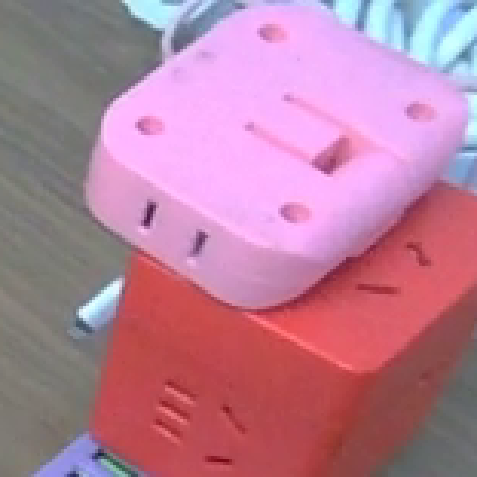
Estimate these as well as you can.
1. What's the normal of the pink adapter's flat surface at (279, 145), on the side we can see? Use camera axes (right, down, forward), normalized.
x=0.28, y=-0.70, z=-0.66
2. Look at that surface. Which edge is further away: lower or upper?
Upper
